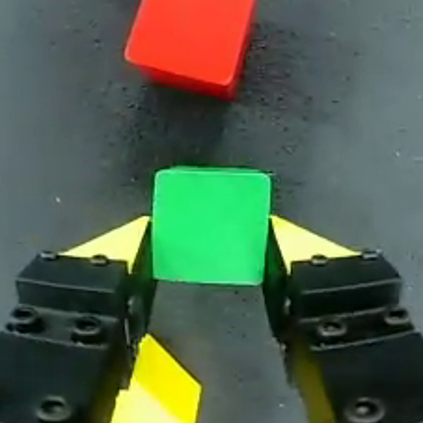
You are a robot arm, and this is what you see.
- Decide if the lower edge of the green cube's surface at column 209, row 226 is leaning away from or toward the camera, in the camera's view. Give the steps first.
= Normal (right, down, forward): (-0.02, 0.17, -0.98)
Result: away
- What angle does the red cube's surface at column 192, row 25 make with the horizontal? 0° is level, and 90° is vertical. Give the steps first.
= Normal (right, down, forward): (-0.06, 0.16, -0.98)
Up: (-0.07, 0.16, -0.99)
Result: 1°
